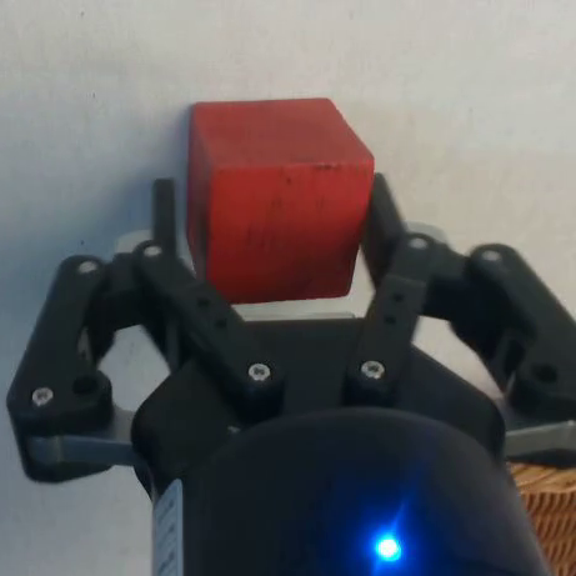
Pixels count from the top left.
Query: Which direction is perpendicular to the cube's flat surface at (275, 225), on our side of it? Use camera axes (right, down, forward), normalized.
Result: (0.15, 0.52, -0.84)
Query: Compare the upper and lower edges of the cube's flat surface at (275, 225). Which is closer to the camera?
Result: Upper.
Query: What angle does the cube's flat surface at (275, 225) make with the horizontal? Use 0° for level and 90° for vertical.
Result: 4°.
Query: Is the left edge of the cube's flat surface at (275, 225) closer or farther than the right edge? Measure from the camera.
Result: Closer.
